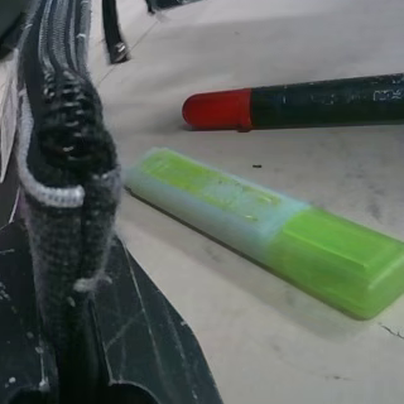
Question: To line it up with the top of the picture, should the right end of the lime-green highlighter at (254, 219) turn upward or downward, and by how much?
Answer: turn it up by 27°

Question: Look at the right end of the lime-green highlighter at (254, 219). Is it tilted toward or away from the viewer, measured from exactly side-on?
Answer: toward

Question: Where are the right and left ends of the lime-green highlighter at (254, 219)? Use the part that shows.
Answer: (401, 294) and (134, 159)

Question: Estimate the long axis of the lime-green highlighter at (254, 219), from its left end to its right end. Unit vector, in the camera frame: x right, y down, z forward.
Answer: [0.69, 0.39, -0.62]

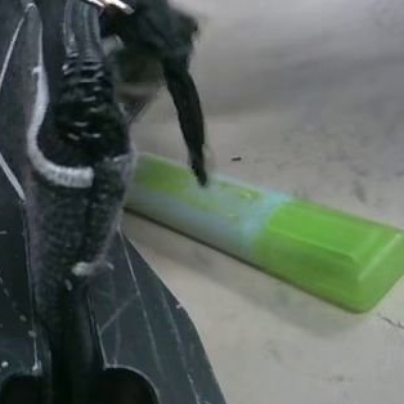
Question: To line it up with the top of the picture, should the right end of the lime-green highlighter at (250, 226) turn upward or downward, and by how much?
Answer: turn it up by 20°

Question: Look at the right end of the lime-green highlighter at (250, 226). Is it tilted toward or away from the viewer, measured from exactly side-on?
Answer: toward

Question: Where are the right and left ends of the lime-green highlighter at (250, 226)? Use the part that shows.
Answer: (400, 280) and (129, 183)

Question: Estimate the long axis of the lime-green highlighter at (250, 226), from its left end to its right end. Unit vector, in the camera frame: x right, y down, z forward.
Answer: [0.74, 0.27, -0.61]

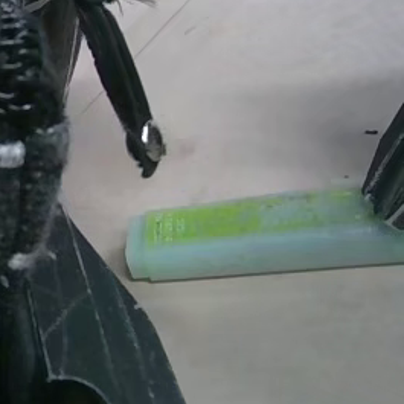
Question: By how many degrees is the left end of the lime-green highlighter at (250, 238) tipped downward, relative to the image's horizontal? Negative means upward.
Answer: 6

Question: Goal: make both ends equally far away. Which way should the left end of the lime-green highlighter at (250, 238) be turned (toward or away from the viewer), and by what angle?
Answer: turn it toward the viewer by 6°

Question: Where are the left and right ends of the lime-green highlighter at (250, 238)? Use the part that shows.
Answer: (125, 251) and (400, 222)

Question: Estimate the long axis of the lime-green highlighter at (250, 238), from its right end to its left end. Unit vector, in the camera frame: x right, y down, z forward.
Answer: [-0.98, 0.16, 0.15]

